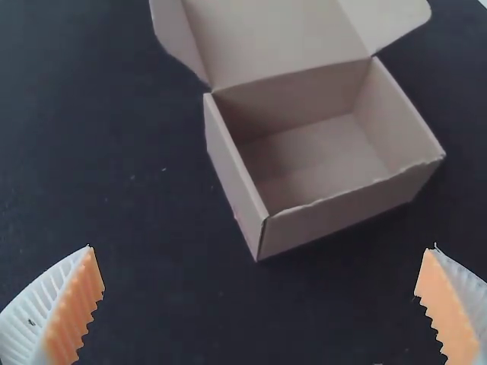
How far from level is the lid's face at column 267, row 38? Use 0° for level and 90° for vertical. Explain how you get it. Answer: Normal (right, down, forward): x=0.15, y=-0.28, z=-0.95
Up: x=0.04, y=-0.50, z=-0.86
Result: 15°
